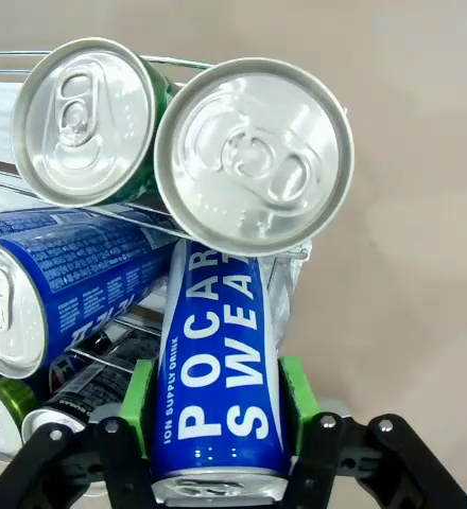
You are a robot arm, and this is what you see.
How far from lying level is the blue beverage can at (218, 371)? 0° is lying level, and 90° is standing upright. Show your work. Ends: upper (217, 240); lower (219, 503)
Axis, lower to upper (right, down, forward): x=-0.03, y=-0.63, z=0.77
Up: x=-0.16, y=0.18, z=-0.97
Result: 59 degrees
